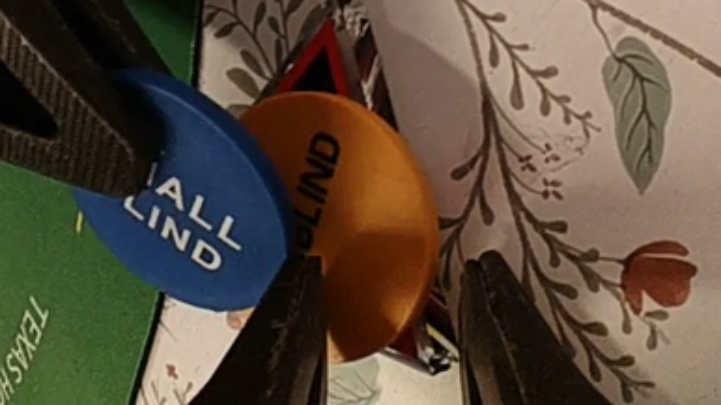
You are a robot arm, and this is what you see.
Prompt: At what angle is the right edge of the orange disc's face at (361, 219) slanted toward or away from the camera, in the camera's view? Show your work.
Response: Normal (right, down, forward): x=-0.42, y=0.08, z=-0.90
Result: 25° toward.

